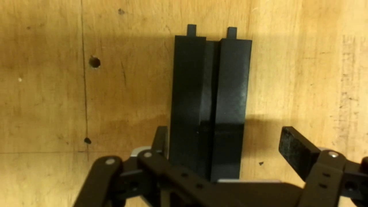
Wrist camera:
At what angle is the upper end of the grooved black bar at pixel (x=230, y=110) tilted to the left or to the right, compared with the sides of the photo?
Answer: Right by 5°
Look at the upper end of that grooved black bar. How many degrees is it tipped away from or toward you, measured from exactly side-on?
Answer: Toward by 9°
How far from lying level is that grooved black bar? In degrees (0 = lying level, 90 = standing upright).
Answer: 1°
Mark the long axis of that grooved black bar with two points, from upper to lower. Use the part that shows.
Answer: (x=236, y=38) and (x=224, y=183)
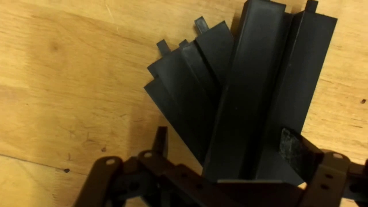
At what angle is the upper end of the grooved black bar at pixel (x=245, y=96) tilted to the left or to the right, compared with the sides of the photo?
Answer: Right by 16°
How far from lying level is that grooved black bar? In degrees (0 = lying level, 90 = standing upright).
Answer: 1°
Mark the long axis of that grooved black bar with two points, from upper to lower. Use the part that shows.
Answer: (x=272, y=1) and (x=220, y=183)
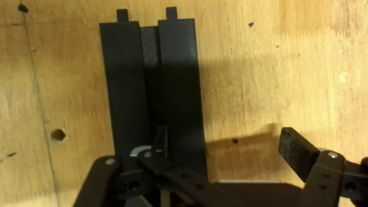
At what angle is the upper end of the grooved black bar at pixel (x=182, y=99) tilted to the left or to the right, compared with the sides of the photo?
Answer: Left by 5°
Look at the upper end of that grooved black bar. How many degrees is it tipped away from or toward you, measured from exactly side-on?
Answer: Toward by 4°
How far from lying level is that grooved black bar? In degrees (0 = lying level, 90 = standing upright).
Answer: 0°
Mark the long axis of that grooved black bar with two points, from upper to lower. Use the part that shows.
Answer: (x=175, y=19) and (x=189, y=178)
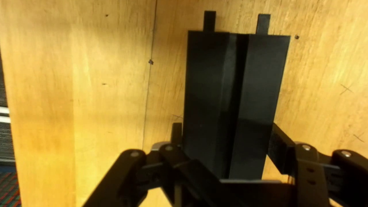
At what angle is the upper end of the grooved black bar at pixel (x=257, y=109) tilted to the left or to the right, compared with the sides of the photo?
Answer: Right by 11°
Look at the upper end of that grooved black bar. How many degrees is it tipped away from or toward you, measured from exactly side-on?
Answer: Toward by 19°
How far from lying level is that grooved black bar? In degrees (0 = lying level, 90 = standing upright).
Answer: 3°
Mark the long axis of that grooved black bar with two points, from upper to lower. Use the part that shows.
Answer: (x=272, y=35) and (x=243, y=182)
